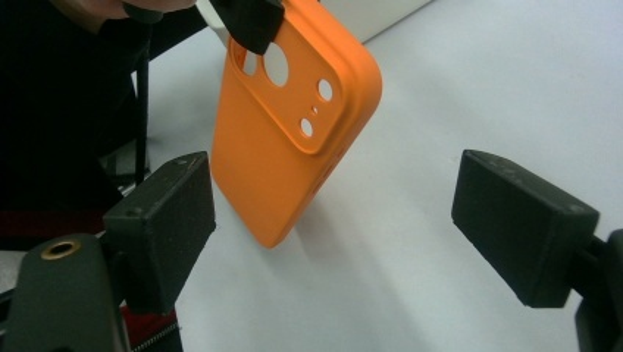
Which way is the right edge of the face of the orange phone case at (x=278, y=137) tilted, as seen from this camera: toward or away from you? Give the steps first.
Normal (right, down, forward): [-0.69, 0.41, -0.59]
Result: toward
